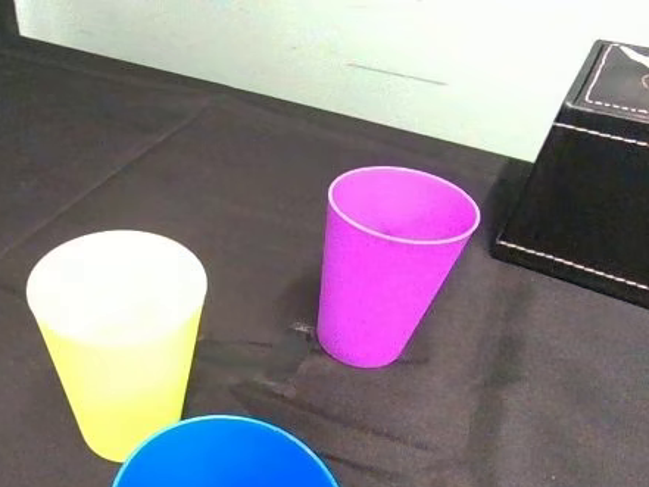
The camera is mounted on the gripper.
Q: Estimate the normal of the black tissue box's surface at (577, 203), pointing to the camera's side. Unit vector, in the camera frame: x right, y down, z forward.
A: x=-0.40, y=0.46, z=-0.80
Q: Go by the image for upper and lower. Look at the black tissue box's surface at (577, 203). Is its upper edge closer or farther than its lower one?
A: Closer.
